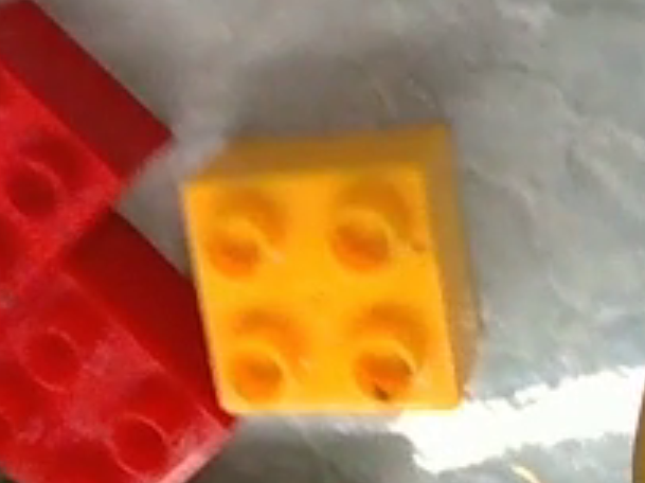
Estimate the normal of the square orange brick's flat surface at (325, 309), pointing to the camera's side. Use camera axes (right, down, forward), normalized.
[-0.24, 0.33, -0.91]
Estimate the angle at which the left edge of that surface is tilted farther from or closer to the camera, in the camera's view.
15 degrees farther
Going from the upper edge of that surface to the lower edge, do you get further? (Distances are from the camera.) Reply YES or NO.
YES
